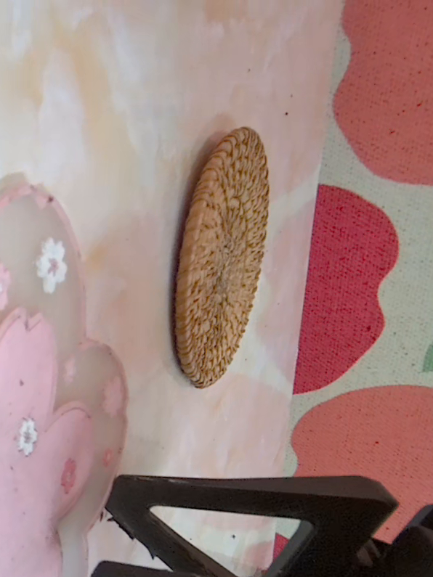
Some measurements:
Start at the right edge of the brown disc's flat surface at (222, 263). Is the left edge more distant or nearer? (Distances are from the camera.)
nearer

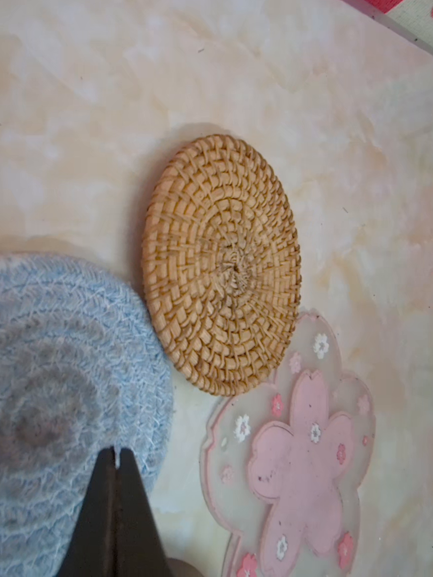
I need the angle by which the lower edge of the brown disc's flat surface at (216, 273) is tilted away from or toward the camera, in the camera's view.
0°

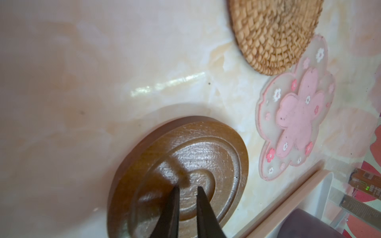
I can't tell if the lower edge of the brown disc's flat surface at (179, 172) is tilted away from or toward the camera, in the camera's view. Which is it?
away from the camera

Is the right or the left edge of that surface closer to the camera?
the left edge

